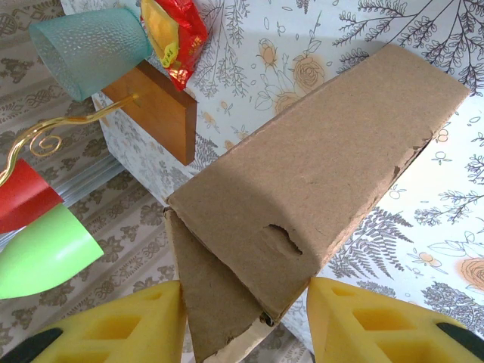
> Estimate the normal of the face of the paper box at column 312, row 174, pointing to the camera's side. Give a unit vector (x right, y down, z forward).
[0.14, -0.52, -0.84]
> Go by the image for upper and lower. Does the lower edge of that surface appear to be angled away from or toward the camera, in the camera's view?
Toward the camera.
